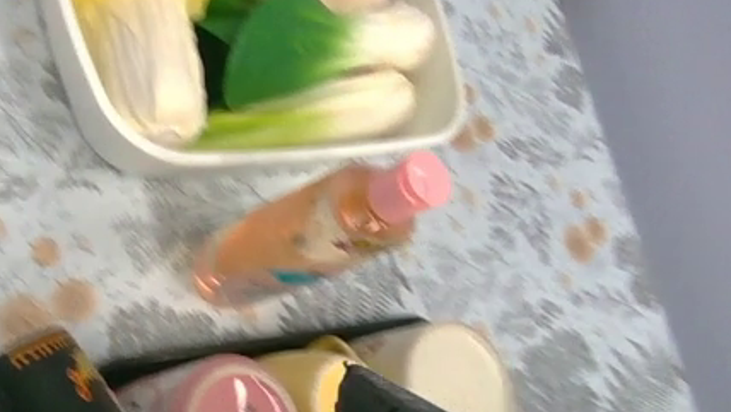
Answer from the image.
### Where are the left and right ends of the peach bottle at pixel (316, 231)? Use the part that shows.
(194, 283) and (449, 173)

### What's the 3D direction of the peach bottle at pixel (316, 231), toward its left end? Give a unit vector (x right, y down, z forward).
[-0.77, 0.34, 0.53]

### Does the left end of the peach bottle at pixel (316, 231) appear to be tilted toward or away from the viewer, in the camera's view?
Away from the viewer

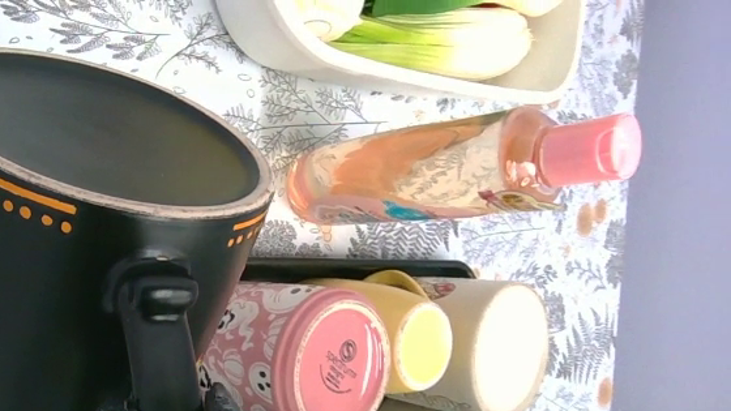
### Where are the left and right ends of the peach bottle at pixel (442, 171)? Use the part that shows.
(287, 193) and (640, 144)

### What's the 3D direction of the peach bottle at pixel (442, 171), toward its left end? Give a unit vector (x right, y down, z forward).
[-0.85, 0.07, 0.52]

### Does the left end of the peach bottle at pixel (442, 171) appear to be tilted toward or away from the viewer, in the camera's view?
Away from the viewer

